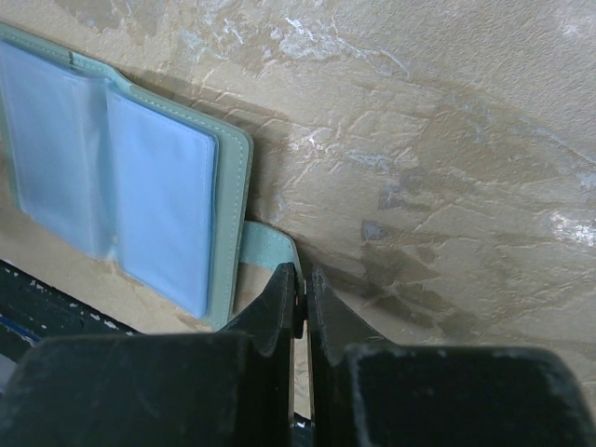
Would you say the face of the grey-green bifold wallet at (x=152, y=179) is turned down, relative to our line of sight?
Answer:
yes
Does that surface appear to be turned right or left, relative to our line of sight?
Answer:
left
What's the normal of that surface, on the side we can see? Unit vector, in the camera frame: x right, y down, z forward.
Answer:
x=-0.45, y=0.38, z=-0.81
